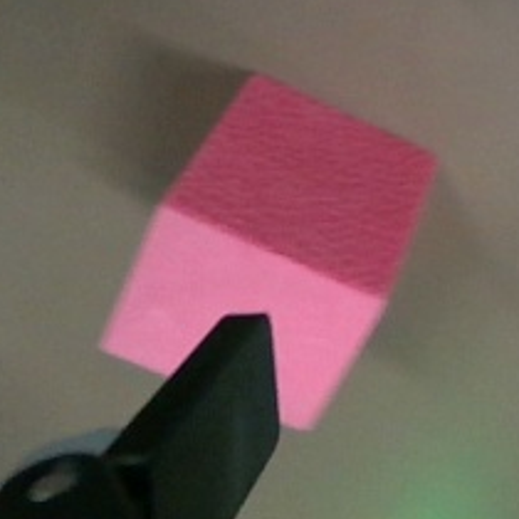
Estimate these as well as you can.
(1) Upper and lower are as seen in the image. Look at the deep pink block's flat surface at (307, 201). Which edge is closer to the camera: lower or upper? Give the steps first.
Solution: Normal (right, down, forward): x=0.21, y=-0.66, z=-0.72
Result: The lower edge
